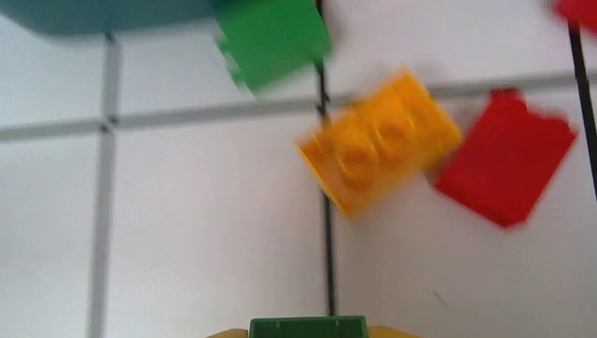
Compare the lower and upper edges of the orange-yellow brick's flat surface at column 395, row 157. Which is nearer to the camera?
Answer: The lower edge.
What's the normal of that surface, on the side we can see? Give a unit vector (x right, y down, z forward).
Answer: (-0.17, -0.24, -0.95)
